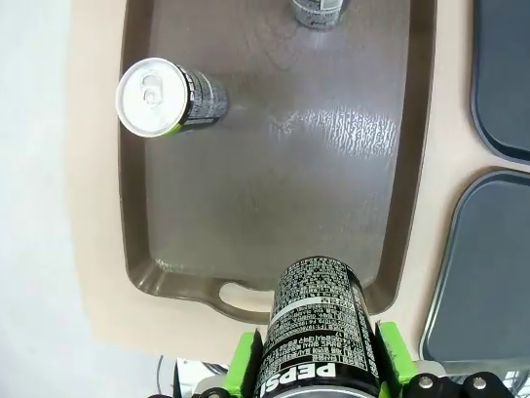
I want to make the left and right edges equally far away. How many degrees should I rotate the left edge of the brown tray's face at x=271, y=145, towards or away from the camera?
Turn it towards the camera by 5 deg.

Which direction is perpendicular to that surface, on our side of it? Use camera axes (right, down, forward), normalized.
(-0.10, 0.25, -0.96)

